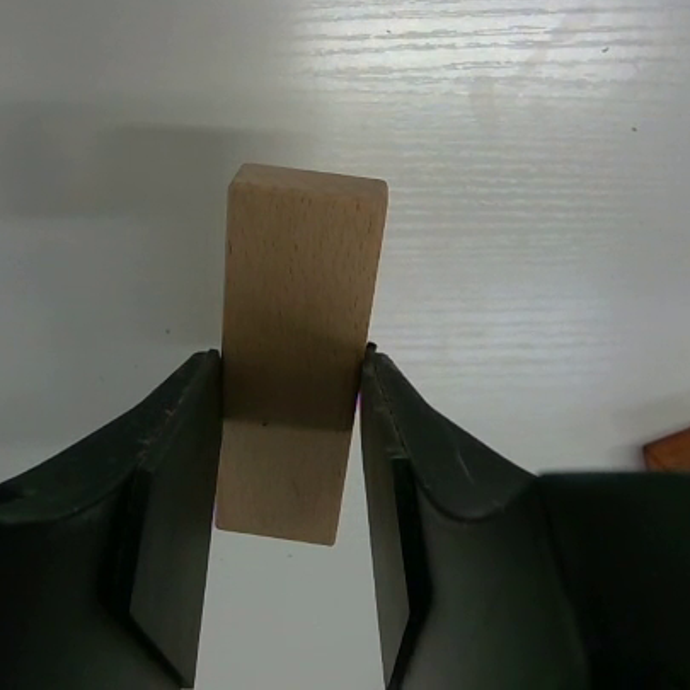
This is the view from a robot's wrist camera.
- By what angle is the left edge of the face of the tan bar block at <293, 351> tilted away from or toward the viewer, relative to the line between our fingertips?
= away by 2 degrees
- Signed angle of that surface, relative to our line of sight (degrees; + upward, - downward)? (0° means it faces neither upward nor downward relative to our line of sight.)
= -30
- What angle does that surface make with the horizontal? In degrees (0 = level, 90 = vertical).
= 8 degrees
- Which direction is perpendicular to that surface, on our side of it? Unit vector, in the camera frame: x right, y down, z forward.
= [0.00, 0.49, -0.87]
